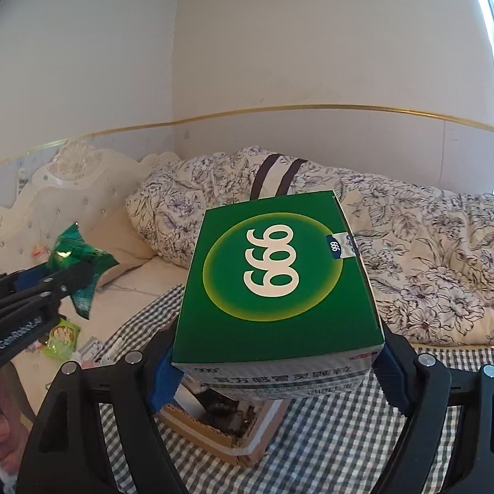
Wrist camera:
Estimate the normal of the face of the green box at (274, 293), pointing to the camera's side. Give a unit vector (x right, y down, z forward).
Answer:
[-0.23, -0.69, -0.68]
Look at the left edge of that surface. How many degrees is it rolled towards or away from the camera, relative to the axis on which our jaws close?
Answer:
away from the camera by 8 degrees
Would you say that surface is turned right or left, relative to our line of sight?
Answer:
left
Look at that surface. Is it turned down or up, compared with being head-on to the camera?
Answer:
up
